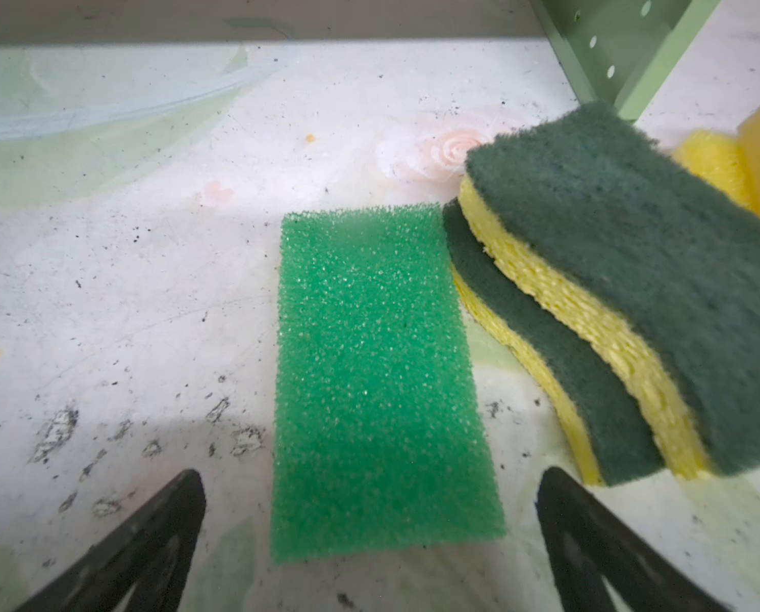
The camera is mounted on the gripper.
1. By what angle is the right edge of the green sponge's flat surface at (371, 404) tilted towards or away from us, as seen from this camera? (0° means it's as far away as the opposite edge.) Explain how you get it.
Normal (right, down, forward): (0.02, -0.43, -0.90)
Result: 0°.
